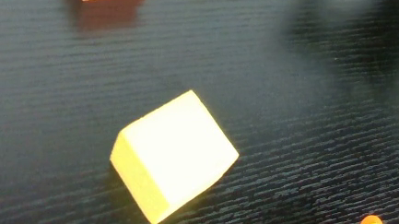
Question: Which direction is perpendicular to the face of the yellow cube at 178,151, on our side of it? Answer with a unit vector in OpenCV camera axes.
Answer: (0.24, -0.40, -0.89)

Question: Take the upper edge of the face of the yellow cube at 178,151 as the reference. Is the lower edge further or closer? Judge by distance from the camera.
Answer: closer

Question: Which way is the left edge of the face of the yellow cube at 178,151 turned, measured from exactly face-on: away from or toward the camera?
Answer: toward

